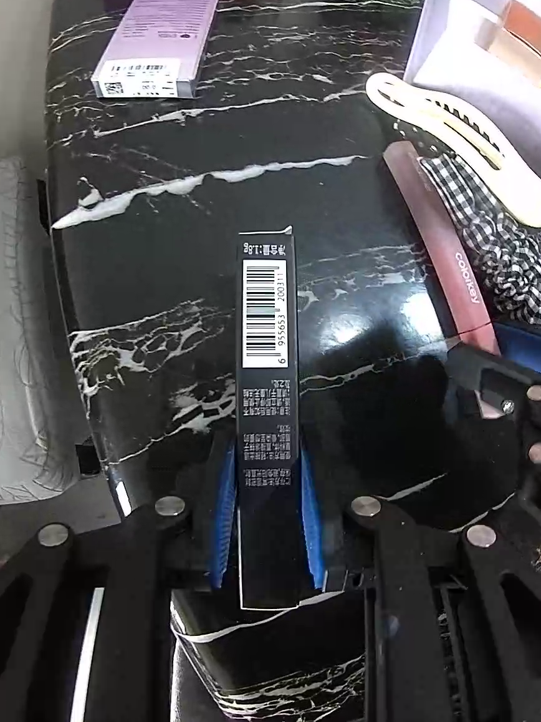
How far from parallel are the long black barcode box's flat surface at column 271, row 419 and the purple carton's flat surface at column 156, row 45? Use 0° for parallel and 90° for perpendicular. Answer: 6 degrees.
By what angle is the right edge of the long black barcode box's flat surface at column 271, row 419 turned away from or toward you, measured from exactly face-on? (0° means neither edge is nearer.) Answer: Away by 4 degrees.
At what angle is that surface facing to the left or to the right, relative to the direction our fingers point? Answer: Right by 2 degrees.
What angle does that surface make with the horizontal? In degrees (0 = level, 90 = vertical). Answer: 5 degrees.
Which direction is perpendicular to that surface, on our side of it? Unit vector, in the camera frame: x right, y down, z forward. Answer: [0.07, -0.10, -0.99]
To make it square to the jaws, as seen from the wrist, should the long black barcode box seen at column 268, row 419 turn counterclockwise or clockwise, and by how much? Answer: Turn it CW by 1 degree.
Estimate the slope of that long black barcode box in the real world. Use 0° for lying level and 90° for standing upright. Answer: 2 degrees.
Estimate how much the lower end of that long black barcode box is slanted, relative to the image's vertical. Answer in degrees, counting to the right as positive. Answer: 0
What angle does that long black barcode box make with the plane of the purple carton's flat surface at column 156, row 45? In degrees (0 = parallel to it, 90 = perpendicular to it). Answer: 2 degrees.
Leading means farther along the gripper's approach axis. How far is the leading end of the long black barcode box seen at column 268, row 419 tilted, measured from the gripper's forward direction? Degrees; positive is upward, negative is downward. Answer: 64
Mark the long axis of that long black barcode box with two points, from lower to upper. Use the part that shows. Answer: column 269, row 609 and column 266, row 227
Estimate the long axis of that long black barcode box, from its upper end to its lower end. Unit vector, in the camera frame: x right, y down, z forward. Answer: [0.01, 0.99, -0.10]
